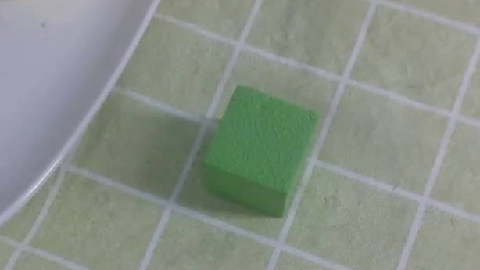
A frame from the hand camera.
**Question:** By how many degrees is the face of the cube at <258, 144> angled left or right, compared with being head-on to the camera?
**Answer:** Right by 2°

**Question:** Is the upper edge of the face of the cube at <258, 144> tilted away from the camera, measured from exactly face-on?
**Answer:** Yes

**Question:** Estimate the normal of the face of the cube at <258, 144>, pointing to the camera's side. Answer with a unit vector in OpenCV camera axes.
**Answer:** (0.00, -0.39, -0.92)

